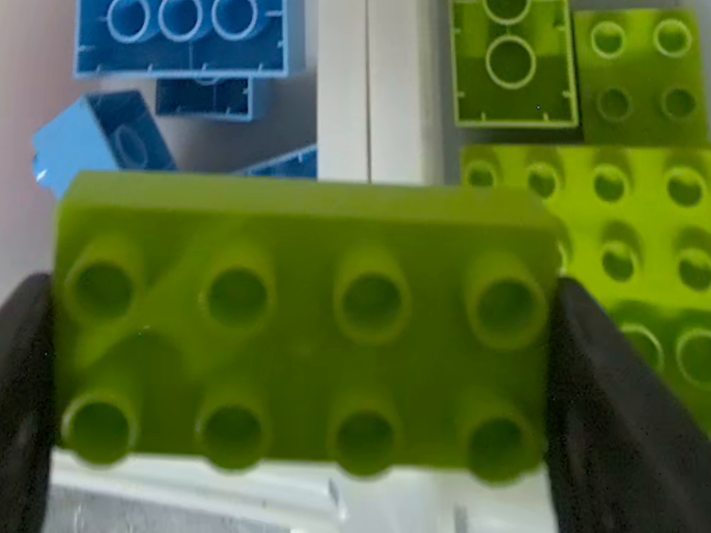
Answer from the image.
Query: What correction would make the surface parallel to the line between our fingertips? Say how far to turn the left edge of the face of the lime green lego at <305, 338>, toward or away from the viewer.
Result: 0°
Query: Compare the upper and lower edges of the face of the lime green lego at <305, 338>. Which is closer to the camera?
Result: the upper edge
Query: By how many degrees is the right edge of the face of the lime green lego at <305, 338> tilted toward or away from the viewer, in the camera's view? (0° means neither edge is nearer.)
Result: 1° away from the viewer
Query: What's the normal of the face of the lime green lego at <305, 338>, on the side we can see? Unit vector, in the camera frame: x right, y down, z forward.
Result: x=0.08, y=0.43, z=-0.90
